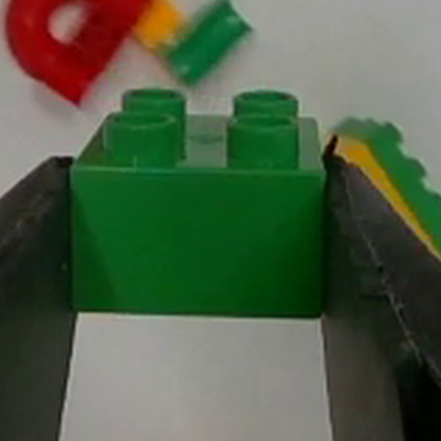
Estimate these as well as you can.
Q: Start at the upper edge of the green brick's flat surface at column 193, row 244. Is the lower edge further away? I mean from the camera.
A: yes
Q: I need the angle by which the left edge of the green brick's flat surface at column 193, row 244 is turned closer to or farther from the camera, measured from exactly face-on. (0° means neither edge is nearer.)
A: farther from the camera by 4°
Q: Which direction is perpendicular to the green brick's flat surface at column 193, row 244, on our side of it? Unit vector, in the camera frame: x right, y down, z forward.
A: [-0.04, 0.38, -0.92]
